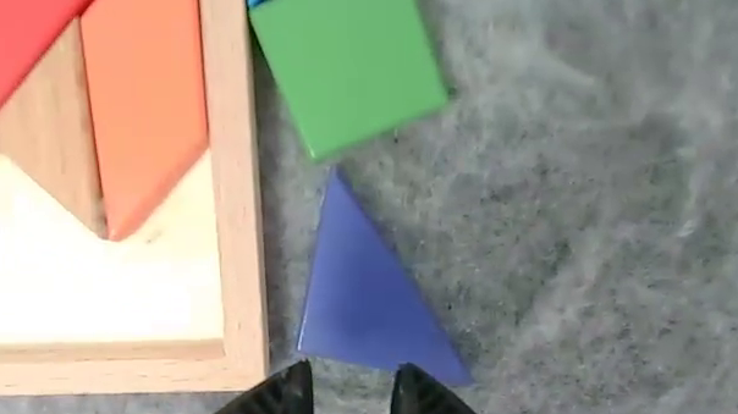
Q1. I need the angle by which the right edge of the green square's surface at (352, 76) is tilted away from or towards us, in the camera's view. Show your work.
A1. Normal (right, down, forward): (0.02, 0.10, -0.99)
Result: 0°

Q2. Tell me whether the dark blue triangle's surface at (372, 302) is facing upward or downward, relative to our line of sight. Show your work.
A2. Normal (right, down, forward): (0.02, 0.15, -0.99)
Result: Down

